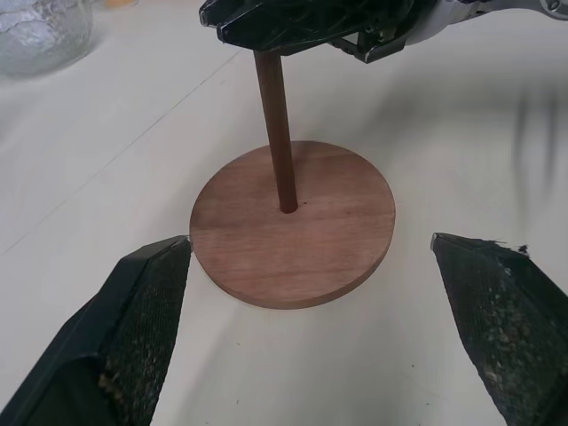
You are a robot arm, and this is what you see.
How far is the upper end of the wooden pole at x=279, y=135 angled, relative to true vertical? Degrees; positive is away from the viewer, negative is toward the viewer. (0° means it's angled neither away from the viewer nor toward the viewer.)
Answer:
-4
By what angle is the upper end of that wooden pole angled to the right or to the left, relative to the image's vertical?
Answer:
8 deg left
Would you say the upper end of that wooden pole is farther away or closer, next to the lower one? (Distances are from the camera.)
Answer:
closer
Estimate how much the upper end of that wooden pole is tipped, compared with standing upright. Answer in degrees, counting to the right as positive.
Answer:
2
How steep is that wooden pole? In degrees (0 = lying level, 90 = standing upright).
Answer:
85 deg
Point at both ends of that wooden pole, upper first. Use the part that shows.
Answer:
x=267, y=49 and x=289, y=213
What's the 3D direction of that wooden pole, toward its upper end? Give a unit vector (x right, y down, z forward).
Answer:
[-0.09, -0.58, -0.81]
